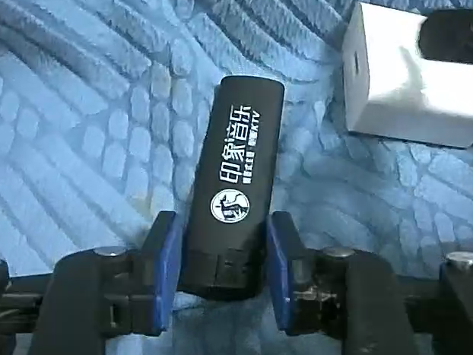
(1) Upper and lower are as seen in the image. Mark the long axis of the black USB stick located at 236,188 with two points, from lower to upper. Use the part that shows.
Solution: 221,300 and 250,76
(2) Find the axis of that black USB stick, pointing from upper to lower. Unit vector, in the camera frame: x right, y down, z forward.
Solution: x=-0.10, y=0.76, z=-0.64
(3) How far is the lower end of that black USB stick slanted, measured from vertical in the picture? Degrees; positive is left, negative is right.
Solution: 7
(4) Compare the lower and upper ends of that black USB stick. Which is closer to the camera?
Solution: lower
